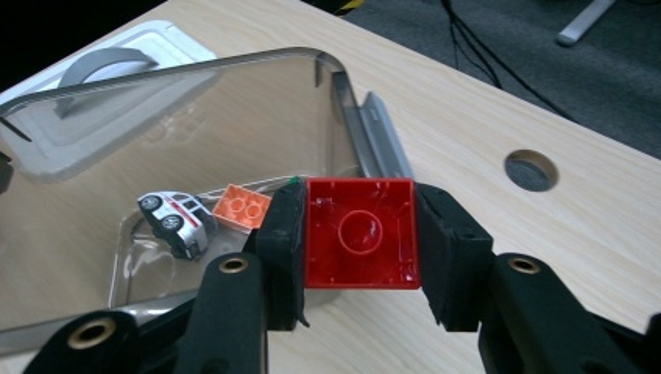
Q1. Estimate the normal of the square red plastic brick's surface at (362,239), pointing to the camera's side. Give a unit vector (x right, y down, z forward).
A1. [-0.07, -0.29, -0.95]

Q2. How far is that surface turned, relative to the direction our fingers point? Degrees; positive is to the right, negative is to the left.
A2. -6

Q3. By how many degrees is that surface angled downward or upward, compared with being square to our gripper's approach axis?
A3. 35° up

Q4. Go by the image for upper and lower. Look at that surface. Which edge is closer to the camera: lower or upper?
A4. Lower

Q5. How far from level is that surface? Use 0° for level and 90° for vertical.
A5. 14°

